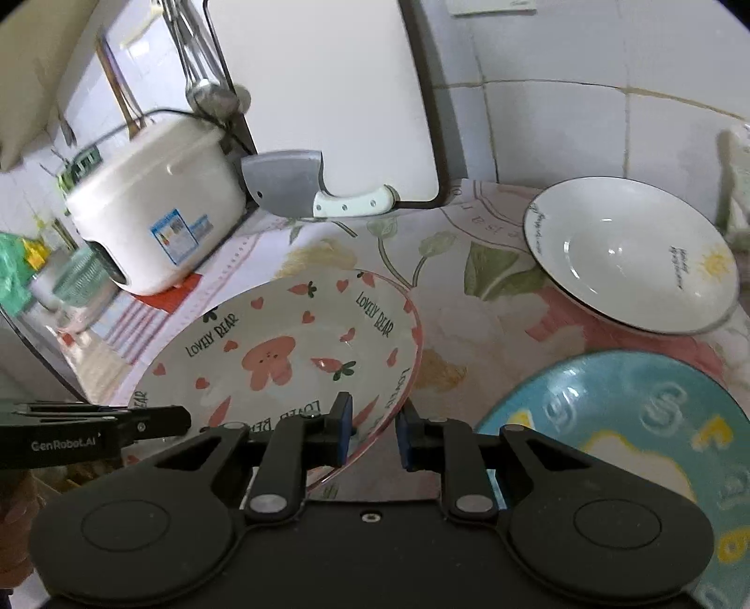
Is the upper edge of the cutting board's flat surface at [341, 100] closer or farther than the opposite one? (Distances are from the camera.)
closer
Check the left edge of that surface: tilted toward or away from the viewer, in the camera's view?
away from the viewer
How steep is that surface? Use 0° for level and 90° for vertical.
80 degrees
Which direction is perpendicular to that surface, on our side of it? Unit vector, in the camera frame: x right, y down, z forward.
[-0.50, 0.61, -0.62]
